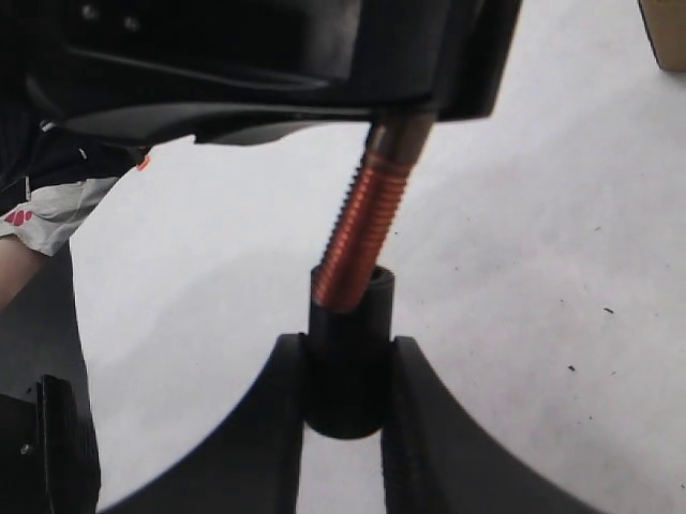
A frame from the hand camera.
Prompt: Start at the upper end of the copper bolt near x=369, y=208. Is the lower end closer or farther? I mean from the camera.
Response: farther

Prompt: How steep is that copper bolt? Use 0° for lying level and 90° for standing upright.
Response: 30 deg

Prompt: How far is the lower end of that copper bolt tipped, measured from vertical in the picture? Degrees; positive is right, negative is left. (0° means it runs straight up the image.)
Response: -21

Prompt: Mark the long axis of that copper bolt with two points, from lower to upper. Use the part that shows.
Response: x=331, y=310 and x=409, y=103

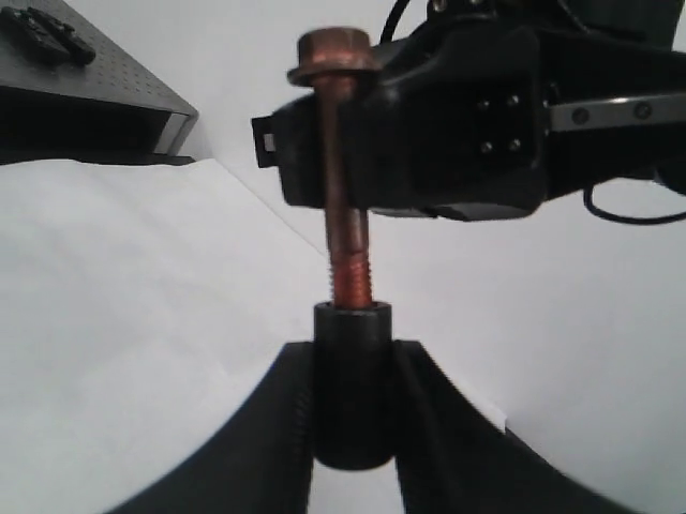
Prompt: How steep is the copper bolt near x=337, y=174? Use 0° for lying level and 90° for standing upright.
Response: 48 deg

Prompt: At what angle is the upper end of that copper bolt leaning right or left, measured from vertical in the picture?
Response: left by 7 deg

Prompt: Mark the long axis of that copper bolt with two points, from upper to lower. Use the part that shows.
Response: x=320, y=29 and x=353, y=309

